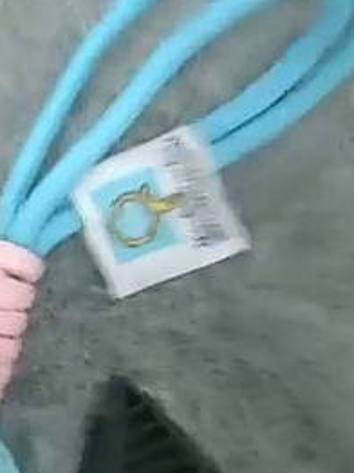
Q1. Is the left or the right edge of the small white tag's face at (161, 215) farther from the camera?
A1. the right edge

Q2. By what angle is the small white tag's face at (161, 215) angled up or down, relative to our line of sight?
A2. up by 7 degrees

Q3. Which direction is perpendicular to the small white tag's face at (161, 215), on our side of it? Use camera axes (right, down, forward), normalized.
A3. [0.35, -0.09, -0.93]

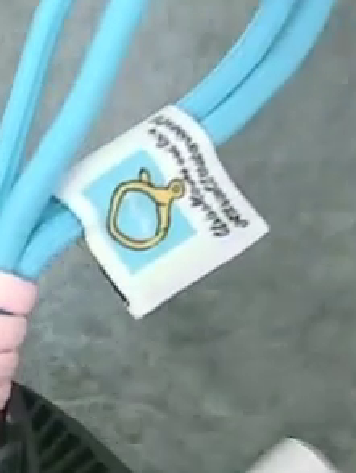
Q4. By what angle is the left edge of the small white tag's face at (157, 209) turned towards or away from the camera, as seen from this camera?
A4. towards the camera by 5 degrees

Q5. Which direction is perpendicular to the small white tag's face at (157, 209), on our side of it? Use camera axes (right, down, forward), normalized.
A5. [0.11, -0.06, -0.99]

